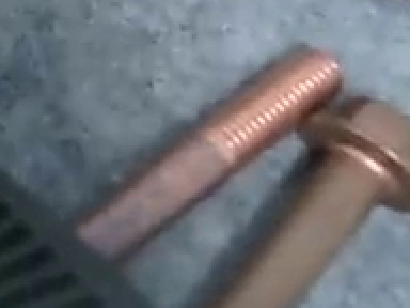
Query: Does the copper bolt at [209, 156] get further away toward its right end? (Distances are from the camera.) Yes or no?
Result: Yes
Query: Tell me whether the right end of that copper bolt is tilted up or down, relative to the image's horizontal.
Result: Up
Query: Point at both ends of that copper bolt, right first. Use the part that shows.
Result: [333, 58] and [90, 251]
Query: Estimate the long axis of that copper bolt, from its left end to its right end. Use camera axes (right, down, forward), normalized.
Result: (0.67, -0.56, 0.48)
